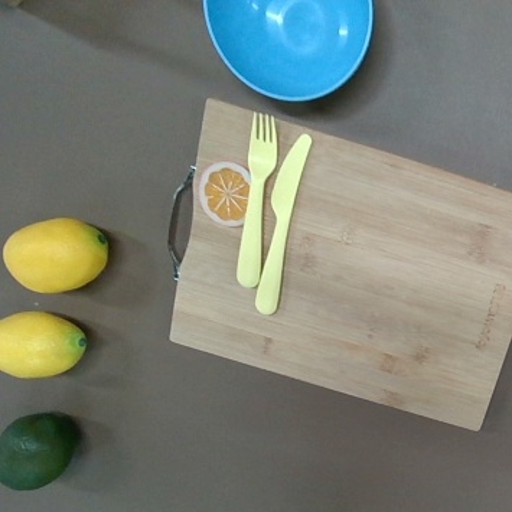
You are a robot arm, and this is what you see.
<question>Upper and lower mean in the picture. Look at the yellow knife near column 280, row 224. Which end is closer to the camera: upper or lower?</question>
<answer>the upper end</answer>
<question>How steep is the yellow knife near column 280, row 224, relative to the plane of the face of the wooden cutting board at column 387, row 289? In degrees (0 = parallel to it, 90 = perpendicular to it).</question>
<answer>0 deg</answer>
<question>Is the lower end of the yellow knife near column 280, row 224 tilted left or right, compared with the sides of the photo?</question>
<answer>left</answer>
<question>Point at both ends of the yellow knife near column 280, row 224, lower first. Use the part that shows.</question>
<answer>column 265, row 314 and column 297, row 131</answer>
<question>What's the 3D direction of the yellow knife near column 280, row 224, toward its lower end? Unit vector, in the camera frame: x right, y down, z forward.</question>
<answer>x=-0.18, y=0.97, z=0.19</answer>
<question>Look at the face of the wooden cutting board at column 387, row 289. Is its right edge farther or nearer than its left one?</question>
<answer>nearer</answer>
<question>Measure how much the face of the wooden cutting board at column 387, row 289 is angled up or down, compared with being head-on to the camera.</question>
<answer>down by 10 deg</answer>
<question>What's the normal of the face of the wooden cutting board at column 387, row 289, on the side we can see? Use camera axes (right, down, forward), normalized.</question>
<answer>x=-0.36, y=0.13, z=-0.92</answer>
